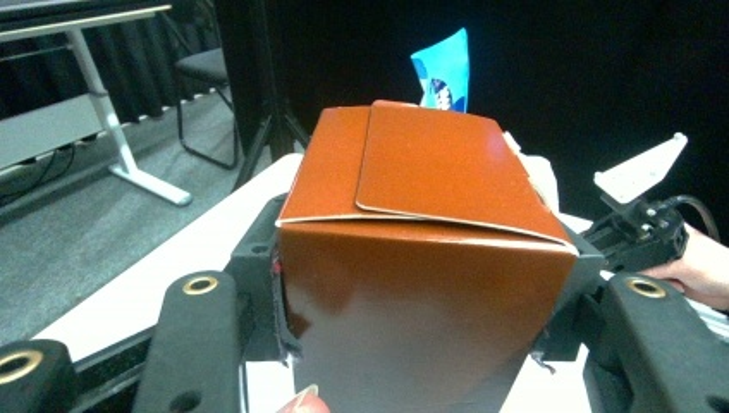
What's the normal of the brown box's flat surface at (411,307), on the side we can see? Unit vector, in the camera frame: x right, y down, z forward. (-0.05, 0.51, -0.86)
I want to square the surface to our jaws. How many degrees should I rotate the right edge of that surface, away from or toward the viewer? Turn it 3° away from the viewer.
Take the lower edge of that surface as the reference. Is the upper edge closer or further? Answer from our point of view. Closer.
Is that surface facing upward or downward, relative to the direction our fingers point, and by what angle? 13° downward.
